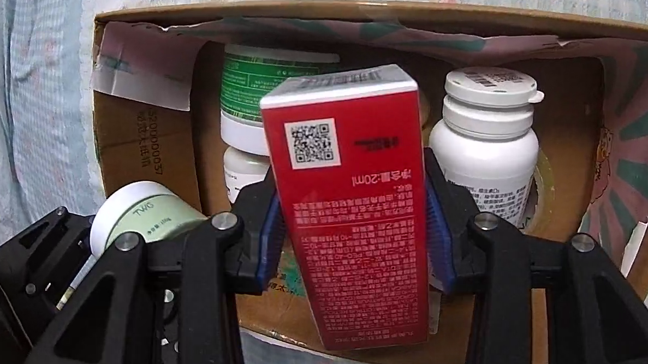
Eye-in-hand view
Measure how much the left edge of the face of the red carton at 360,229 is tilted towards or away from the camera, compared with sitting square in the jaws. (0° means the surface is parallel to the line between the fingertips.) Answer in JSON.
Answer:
{"direction": "towards", "degrees": 4}
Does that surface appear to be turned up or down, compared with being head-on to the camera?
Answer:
down
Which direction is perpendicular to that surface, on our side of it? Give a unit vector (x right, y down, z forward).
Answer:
(-0.01, 0.43, -0.90)
